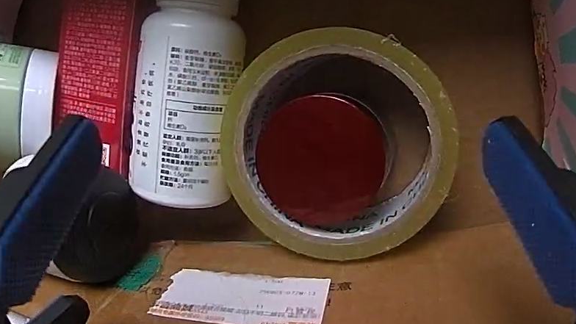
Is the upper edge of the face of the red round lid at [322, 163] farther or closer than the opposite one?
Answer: closer
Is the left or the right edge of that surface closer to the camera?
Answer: the right edge
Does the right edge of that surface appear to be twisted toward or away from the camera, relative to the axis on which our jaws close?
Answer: toward the camera
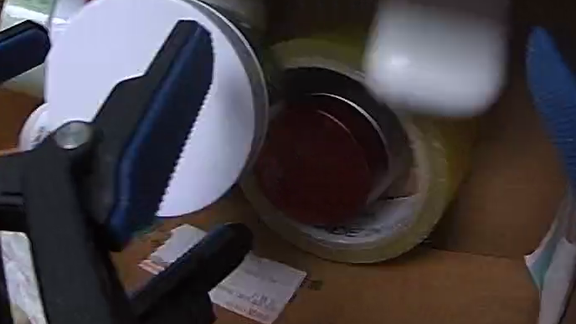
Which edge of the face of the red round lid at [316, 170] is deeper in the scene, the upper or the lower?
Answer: the lower edge
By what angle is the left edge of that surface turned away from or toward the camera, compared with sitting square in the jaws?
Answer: away from the camera by 22 deg
